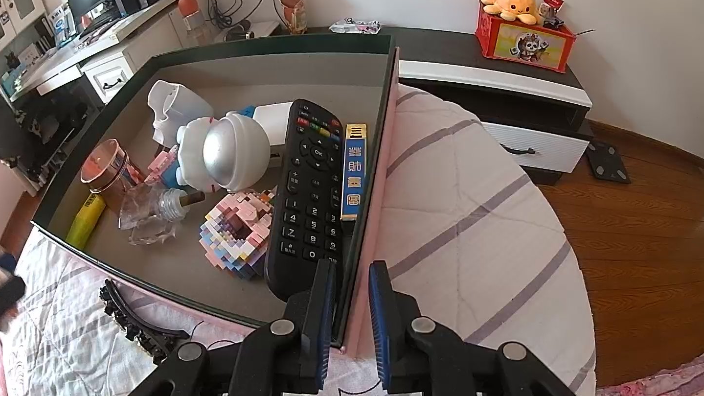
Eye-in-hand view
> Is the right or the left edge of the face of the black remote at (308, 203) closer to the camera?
left
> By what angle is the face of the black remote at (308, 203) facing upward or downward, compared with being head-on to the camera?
32° up
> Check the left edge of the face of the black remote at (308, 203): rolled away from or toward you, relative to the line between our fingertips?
toward
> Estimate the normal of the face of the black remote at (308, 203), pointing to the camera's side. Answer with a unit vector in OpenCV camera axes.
x=0.47, y=-0.51, z=-0.72
